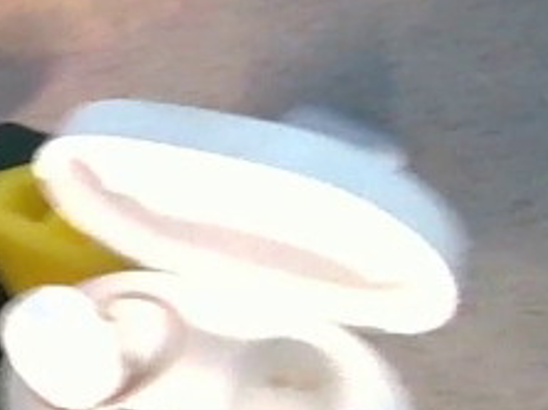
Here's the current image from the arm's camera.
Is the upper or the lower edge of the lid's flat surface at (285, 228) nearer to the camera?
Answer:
the upper edge
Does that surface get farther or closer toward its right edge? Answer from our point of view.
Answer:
closer
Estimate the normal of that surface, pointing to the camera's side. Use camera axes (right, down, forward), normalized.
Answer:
(-0.36, 0.82, -0.45)
